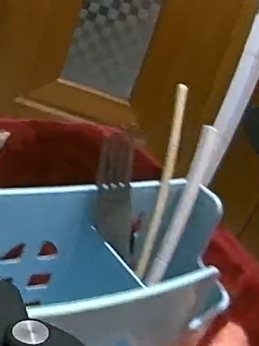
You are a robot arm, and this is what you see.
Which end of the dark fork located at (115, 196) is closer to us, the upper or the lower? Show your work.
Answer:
Ends: upper (112, 131); lower (114, 261)
Axis, lower to upper (right, down, forward): (-0.02, -0.90, -0.44)
Result: Upper
